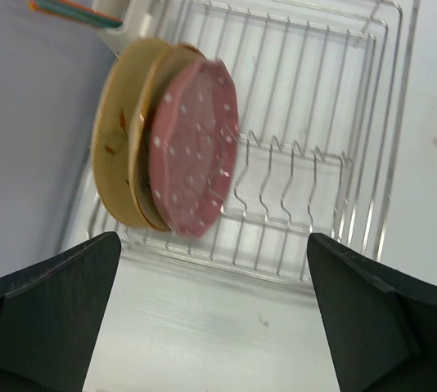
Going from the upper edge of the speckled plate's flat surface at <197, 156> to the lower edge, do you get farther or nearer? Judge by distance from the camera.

Farther.

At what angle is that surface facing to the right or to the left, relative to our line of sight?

69° right.

